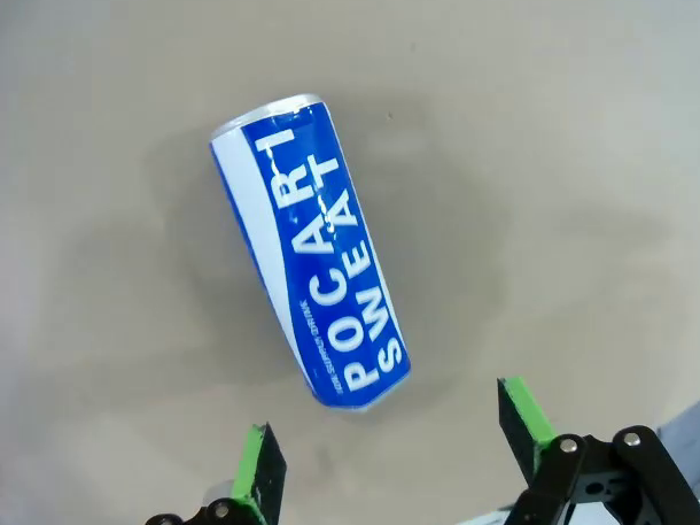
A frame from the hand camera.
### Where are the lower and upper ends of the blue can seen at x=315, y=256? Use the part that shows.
x=369, y=407 and x=265, y=105

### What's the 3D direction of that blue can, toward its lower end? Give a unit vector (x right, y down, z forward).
(0.30, 0.92, 0.26)

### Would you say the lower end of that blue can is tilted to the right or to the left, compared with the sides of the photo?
right

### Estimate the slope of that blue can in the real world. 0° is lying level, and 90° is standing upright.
3 degrees

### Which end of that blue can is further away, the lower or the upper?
lower

